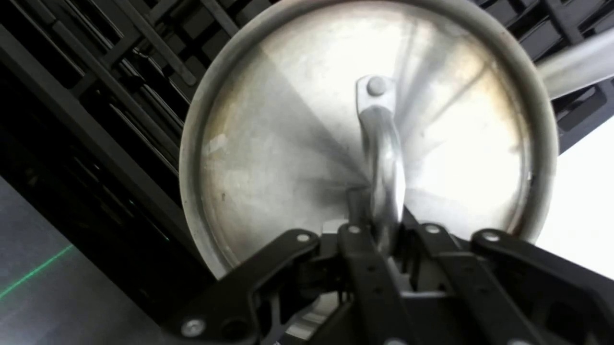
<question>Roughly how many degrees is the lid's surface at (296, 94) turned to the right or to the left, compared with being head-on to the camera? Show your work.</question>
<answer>Normal (right, down, forward): (-0.12, 0.06, -0.99)
Result: Left by 9 deg</answer>
